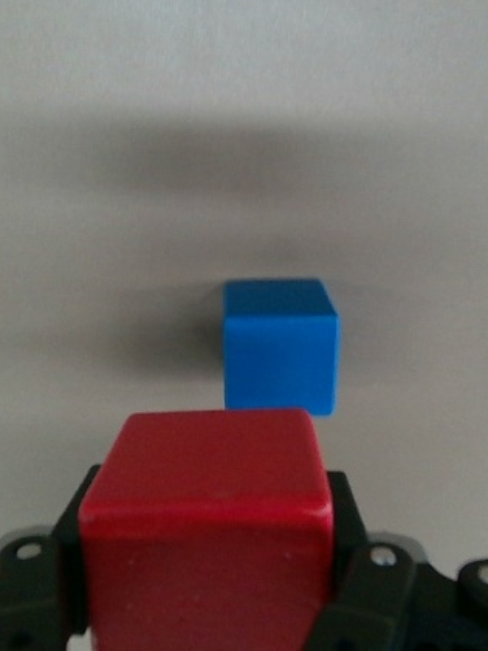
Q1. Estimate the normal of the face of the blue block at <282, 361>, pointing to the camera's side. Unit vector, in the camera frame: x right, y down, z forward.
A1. x=0.02, y=0.37, z=-0.93

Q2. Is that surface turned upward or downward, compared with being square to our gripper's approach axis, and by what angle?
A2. 11 degrees down.

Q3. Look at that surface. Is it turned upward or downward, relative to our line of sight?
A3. Down.

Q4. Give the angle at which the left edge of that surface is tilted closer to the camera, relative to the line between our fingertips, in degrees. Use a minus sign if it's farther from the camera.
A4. 2

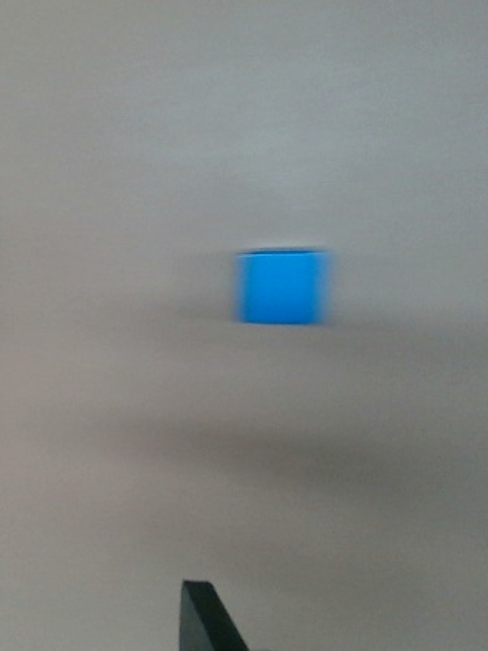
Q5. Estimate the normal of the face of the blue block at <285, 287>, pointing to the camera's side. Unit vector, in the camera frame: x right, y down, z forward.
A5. x=-0.12, y=0.21, z=-0.97

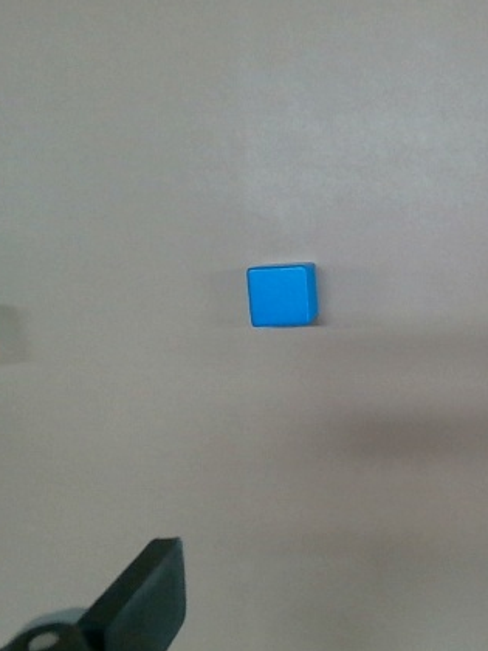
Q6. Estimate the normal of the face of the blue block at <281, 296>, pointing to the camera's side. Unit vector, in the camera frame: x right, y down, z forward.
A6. x=-0.28, y=0.20, z=-0.94

